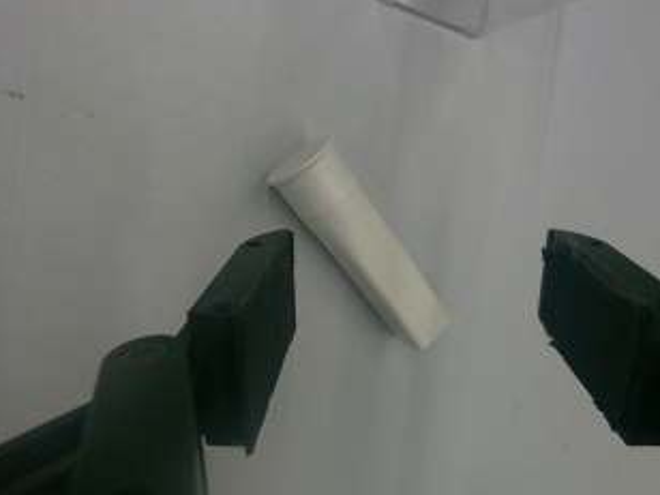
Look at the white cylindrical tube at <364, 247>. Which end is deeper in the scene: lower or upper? Lower
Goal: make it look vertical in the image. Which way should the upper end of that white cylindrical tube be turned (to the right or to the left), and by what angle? Turn it 36° right
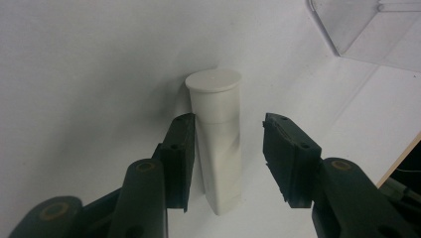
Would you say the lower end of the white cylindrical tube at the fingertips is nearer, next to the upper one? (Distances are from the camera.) No
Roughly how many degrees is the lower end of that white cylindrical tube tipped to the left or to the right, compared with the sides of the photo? 4° right
